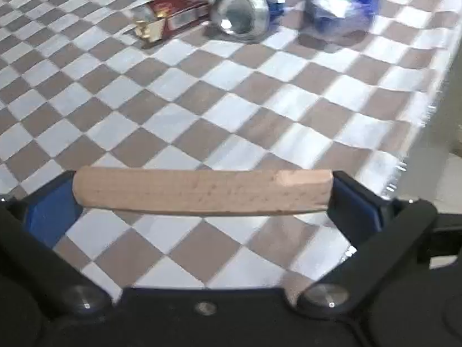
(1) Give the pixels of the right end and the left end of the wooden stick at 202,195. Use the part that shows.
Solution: 332,192 and 73,189
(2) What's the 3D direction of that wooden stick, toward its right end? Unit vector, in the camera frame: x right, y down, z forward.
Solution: (1.00, 0.00, 0.04)
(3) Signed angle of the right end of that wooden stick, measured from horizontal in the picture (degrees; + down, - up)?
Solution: 1
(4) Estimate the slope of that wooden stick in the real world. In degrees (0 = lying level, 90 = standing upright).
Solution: 7°.
